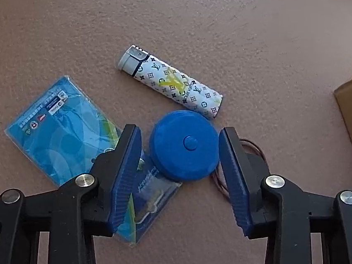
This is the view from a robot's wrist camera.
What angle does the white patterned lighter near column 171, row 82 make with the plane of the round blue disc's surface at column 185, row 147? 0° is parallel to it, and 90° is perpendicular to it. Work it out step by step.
Ends: left column 123, row 53; right column 218, row 110
Axis, right to left (right, down, forward): [-0.86, -0.50, -0.15]
Other normal: [0.36, -0.24, -0.90]
Result: 3 degrees.

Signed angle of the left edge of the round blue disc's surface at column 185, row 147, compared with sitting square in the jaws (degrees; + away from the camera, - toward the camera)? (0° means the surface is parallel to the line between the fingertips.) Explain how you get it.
Normal (right, down, forward): [0.36, -0.24, -0.90]
Line between the fingertips: [1.00, 0.00, 0.00]
Result: -21

